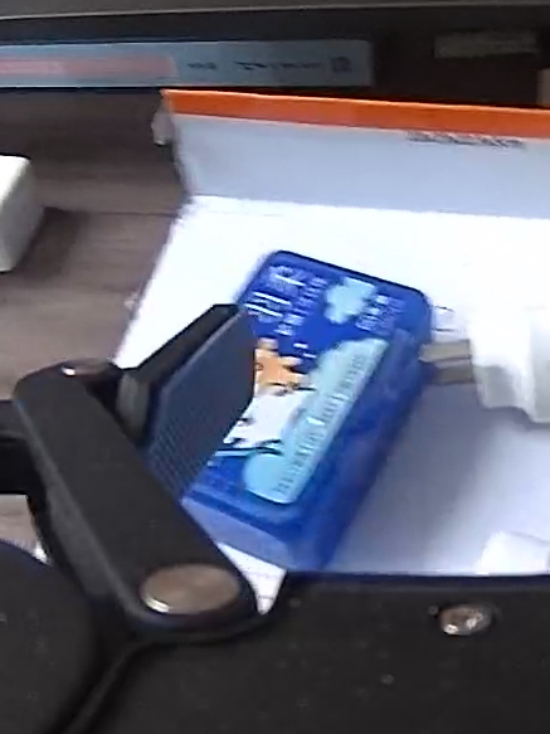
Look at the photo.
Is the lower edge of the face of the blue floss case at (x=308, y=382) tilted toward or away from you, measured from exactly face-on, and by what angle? 36° toward
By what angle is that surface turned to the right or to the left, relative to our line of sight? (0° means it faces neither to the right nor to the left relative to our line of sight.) 11° left
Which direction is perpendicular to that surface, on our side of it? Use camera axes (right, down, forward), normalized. x=-0.17, y=-0.59, z=-0.79
